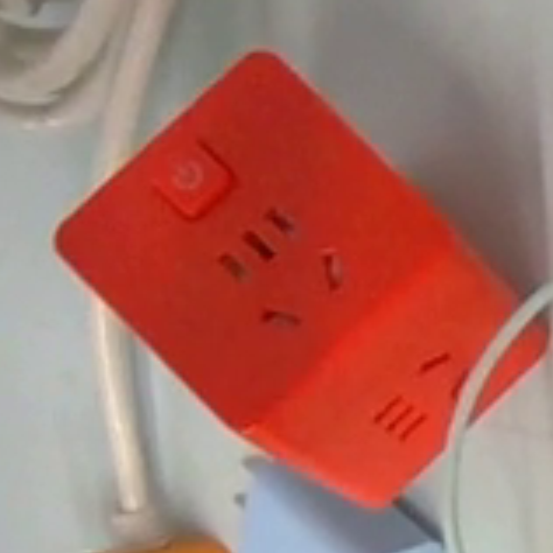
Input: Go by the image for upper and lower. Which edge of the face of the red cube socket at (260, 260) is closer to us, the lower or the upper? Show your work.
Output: Normal (right, down, forward): [-0.42, -0.33, -0.84]
Result: the lower edge
